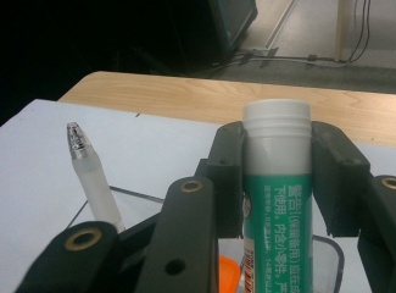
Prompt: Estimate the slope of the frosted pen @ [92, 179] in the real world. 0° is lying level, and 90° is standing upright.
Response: 61 degrees

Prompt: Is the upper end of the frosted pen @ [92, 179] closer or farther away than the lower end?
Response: closer

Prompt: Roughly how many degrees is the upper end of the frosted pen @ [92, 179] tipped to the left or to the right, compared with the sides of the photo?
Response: left by 21 degrees

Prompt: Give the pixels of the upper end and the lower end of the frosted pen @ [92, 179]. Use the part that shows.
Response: [70, 122] and [114, 234]

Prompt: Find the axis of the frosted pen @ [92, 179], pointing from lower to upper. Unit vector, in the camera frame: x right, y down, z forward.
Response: x=-0.19, y=-0.92, z=-0.33

